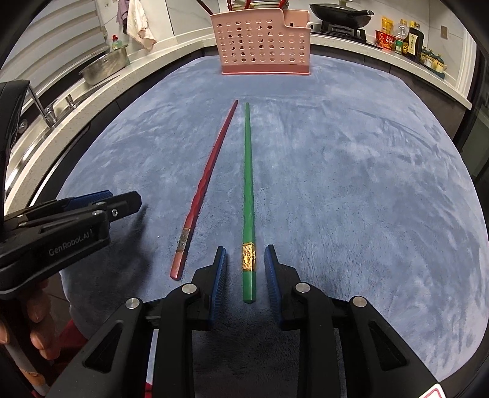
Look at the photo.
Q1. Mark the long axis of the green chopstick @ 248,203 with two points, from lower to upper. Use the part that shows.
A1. 248,303 and 247,102

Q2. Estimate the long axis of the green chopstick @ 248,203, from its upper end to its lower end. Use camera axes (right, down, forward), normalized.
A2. x=-0.01, y=0.82, z=-0.58

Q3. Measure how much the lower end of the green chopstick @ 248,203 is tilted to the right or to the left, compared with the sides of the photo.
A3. 0 degrees

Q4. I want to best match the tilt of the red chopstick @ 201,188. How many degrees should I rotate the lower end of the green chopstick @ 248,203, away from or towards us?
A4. Turn it 2 degrees away from us

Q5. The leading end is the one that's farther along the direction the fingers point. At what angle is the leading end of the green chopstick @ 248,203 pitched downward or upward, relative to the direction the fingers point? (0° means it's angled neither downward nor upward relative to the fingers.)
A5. 42 degrees up

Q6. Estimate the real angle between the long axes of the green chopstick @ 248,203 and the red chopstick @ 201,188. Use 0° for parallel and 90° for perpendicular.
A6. 9 degrees

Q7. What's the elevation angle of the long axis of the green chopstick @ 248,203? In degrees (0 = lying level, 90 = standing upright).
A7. 1 degree

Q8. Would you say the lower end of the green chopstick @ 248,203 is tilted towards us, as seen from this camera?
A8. Yes

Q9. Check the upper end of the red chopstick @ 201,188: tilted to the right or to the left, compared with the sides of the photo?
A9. Right

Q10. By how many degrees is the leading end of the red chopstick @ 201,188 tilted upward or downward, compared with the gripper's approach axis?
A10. 44 degrees up

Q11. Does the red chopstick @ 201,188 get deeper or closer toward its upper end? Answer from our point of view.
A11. Deeper

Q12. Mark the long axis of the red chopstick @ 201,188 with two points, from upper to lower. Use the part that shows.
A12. 237,100 and 174,280

